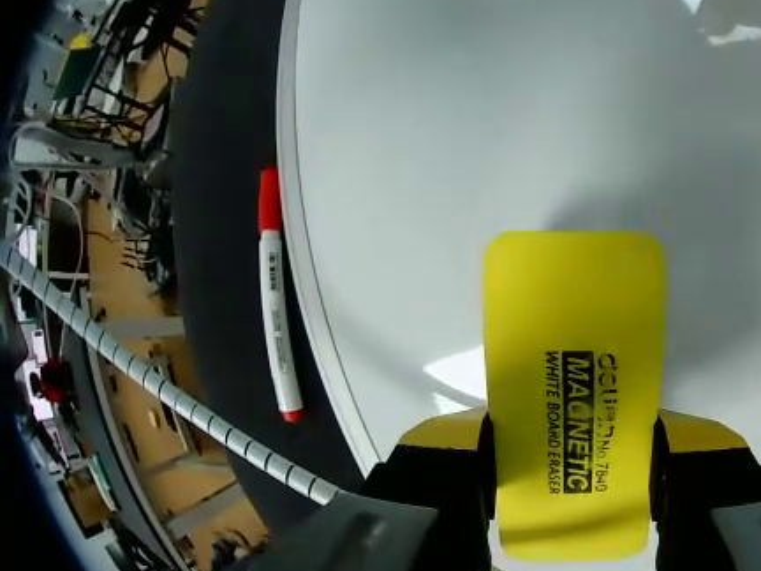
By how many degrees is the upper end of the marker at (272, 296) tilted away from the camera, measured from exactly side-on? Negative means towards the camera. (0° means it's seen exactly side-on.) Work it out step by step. Ends: upper (273, 168); lower (293, 422)
Axis, lower to upper (right, down, forward): [-0.08, -1.00, 0.04]
Result: 2
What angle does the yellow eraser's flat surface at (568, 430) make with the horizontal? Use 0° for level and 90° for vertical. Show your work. Normal (right, down, forward): [-0.45, 0.04, -0.89]
Up: [-0.52, 0.03, -0.86]
Result: 5 deg
